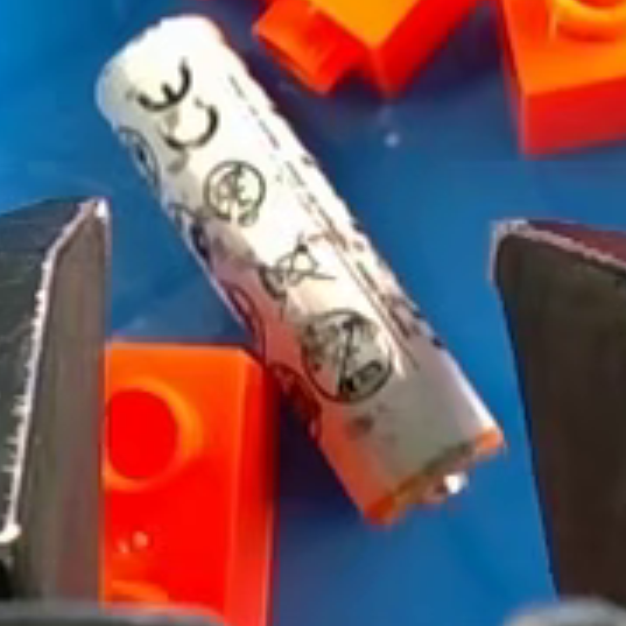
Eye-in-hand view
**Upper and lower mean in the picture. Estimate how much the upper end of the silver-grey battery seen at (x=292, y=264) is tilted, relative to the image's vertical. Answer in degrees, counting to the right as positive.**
-33

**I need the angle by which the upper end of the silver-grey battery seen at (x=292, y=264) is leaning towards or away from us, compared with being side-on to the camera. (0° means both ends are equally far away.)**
away by 16 degrees

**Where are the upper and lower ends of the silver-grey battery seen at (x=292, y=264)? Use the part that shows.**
(x=142, y=33) and (x=444, y=498)

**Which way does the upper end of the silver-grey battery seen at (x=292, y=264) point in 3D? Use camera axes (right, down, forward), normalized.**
[-0.53, -0.82, 0.23]

